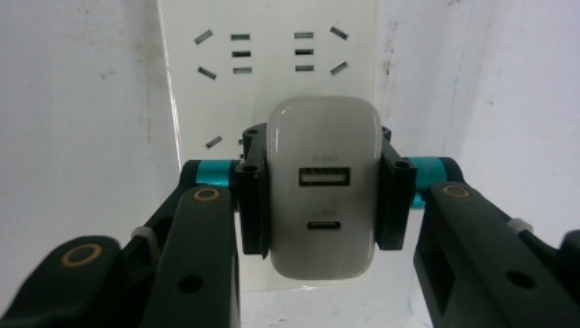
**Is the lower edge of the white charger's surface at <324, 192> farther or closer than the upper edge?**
farther

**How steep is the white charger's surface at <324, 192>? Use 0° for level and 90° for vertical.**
5 degrees

